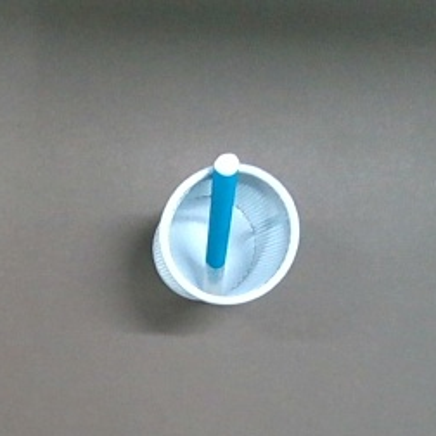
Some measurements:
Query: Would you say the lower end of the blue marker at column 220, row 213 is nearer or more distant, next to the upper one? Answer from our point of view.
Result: More distant
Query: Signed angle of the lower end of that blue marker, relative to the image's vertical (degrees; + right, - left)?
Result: -7
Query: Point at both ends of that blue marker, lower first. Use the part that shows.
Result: column 214, row 268 and column 227, row 154
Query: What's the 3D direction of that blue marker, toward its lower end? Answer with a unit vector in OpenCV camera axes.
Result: [-0.05, 0.64, 0.76]
